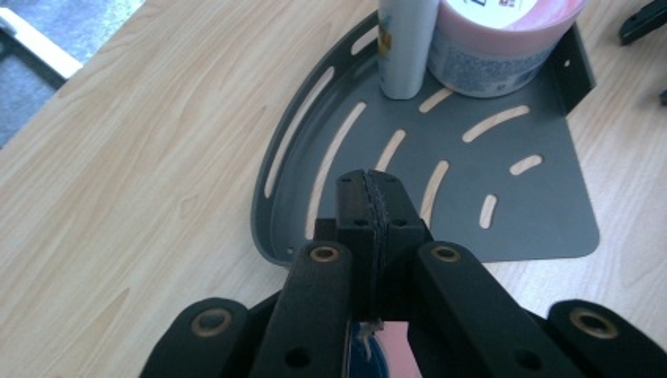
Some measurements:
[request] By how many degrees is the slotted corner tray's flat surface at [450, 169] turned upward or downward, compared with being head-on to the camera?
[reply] 22° up.
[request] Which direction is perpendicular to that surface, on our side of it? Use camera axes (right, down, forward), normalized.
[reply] (-0.13, -0.32, -0.94)
